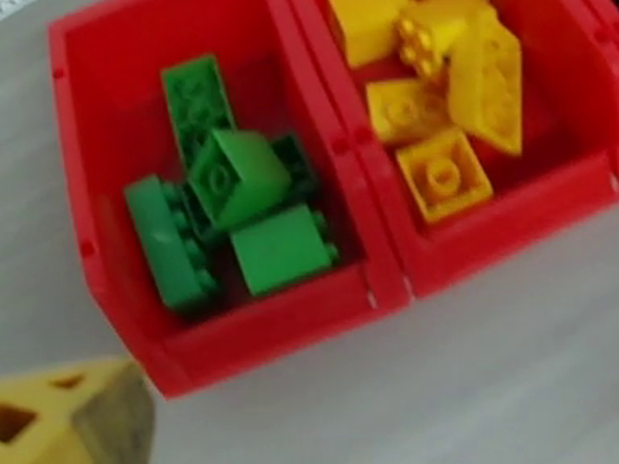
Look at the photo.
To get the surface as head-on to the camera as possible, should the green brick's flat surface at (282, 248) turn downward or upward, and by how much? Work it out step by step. Normal (right, down, forward): x=-0.16, y=-0.33, z=-0.93
Result: Turn it downward by 18°.
